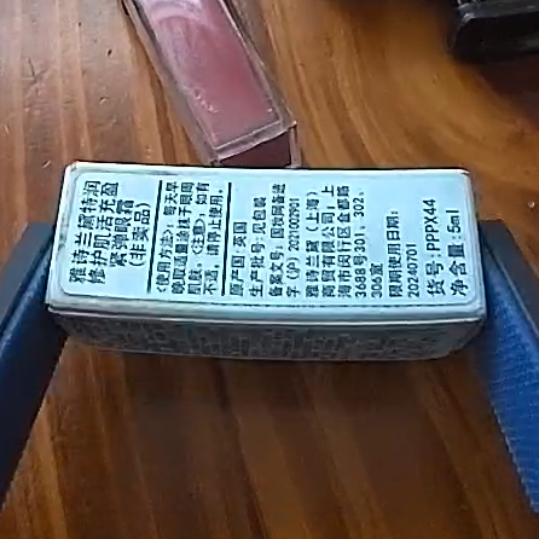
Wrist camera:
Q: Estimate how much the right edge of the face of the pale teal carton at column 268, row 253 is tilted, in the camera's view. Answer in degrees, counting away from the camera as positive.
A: 0
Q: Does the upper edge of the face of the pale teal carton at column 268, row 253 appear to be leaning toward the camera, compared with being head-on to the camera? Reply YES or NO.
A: NO
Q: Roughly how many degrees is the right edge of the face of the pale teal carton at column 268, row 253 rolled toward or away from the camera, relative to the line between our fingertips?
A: 1 degree toward
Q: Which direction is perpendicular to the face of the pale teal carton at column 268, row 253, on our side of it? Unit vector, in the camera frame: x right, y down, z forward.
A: x=0.00, y=-0.36, z=-0.93
